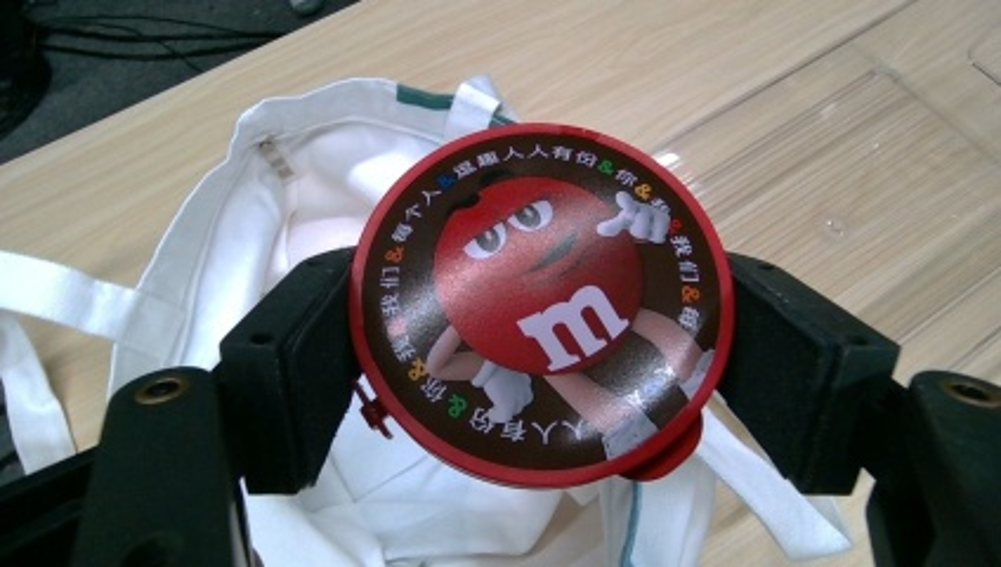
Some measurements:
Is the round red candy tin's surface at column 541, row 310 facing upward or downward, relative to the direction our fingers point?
Up

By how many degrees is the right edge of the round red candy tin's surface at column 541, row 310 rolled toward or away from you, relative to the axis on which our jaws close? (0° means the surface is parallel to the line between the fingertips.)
0°

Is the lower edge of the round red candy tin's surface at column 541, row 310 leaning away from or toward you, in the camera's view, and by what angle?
Toward by 16°

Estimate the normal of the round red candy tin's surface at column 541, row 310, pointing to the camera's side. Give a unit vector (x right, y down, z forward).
(0.00, -0.32, -0.95)

